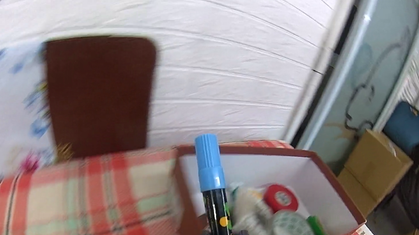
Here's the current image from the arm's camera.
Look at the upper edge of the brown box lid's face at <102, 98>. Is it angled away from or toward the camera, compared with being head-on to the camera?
toward the camera
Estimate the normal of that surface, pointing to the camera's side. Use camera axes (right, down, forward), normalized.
x=0.47, y=0.42, z=-0.77
